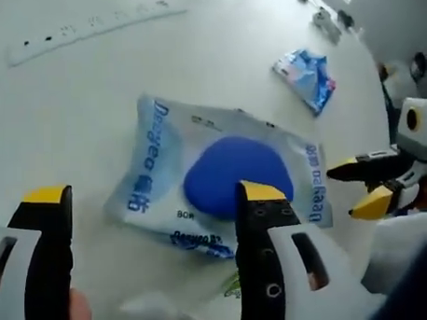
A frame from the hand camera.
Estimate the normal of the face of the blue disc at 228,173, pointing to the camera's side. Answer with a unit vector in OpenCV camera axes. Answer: [0.42, -0.30, -0.86]
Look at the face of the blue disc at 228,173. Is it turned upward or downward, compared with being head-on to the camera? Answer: up
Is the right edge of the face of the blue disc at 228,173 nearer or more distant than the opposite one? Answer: more distant
